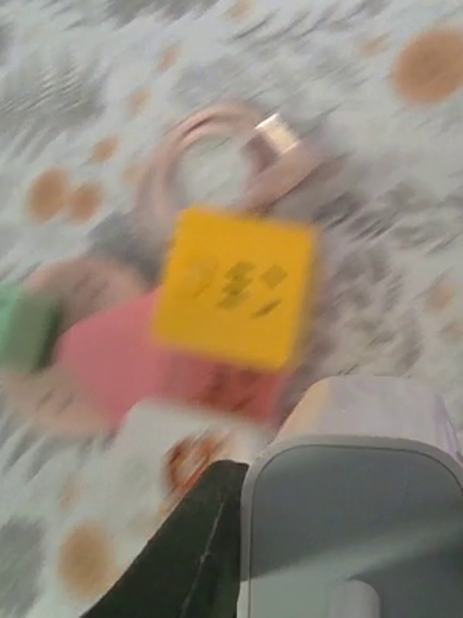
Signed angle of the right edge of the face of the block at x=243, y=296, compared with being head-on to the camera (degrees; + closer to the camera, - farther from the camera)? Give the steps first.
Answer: Normal (right, down, forward): [-0.19, -0.11, -0.97]
Result: 10
